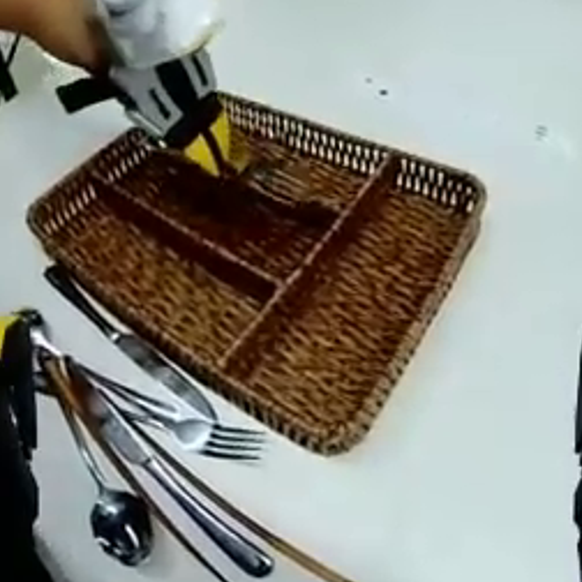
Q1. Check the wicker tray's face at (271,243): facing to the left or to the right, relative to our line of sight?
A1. Left

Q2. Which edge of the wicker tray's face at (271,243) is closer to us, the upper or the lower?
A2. Lower

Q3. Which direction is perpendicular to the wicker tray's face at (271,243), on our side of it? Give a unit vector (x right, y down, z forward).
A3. (-0.09, -0.53, -0.84)

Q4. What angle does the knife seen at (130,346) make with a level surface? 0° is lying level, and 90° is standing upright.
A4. 1 degree

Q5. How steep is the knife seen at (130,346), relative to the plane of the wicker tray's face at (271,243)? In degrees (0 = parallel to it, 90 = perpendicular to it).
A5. 1 degree

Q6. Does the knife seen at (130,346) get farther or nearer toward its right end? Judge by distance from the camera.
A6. Nearer

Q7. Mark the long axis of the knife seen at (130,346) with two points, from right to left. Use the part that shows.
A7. (220,415) and (47,268)

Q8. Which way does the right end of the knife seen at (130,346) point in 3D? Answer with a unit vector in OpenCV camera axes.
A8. (0.81, 0.46, -0.36)

